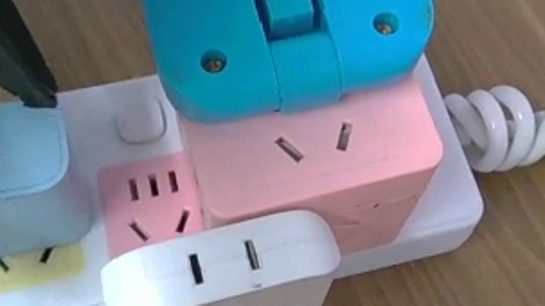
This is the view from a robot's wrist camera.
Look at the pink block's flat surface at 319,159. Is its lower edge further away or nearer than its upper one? Nearer.
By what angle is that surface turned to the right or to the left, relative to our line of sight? 6 degrees right.
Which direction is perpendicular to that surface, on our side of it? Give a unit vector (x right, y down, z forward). x=0.04, y=-0.37, z=-0.93
